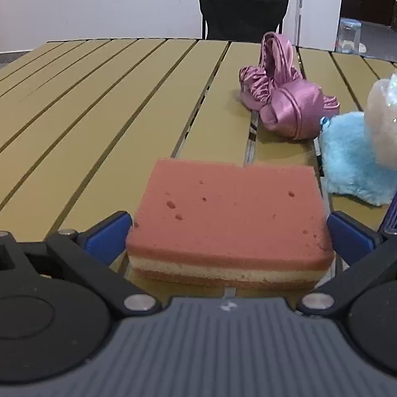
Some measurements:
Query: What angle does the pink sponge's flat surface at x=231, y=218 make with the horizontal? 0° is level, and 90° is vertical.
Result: 3 degrees
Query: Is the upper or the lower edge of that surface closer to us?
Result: The lower edge
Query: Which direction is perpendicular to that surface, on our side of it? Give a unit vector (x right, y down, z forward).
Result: x=-0.05, y=-0.67, z=-0.74
